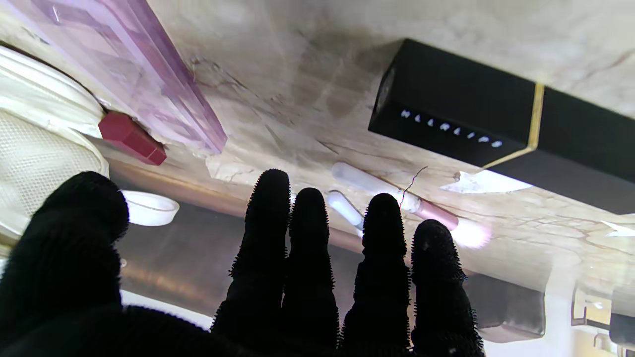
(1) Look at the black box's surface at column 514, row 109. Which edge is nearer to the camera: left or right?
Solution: Left
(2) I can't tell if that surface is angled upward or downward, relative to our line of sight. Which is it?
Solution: Up
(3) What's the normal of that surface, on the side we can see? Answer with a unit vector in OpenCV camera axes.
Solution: (0.10, -0.21, -0.97)
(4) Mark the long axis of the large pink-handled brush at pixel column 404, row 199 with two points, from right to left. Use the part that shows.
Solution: column 489, row 240 and column 333, row 164
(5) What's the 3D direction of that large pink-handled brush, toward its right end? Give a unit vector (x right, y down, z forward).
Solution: (0.85, 0.38, 0.37)
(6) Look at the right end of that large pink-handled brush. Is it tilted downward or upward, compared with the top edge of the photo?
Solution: Down
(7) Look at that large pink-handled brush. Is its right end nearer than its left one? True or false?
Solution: False
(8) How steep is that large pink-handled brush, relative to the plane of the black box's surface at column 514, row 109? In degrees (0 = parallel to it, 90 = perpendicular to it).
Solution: 20 deg
